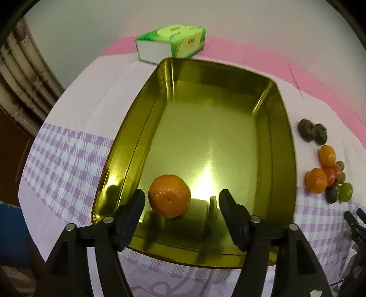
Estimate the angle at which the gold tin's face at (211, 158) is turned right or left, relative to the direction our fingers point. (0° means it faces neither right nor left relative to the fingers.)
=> left by 2°
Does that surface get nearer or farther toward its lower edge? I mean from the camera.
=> nearer
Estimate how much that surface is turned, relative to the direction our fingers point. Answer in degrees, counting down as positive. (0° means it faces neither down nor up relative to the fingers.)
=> -37
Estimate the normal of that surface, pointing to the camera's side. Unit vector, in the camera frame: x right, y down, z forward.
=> (-0.01, -0.42, -0.91)
